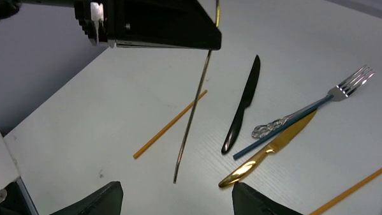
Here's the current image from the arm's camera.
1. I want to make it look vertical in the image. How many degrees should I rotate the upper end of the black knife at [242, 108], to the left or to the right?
Turn it to the left by 20 degrees
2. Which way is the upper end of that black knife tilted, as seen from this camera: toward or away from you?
Away from me
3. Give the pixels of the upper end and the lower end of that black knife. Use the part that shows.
[261, 56] and [225, 155]
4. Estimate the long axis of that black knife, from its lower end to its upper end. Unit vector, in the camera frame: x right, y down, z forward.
[0.36, -0.80, 0.47]
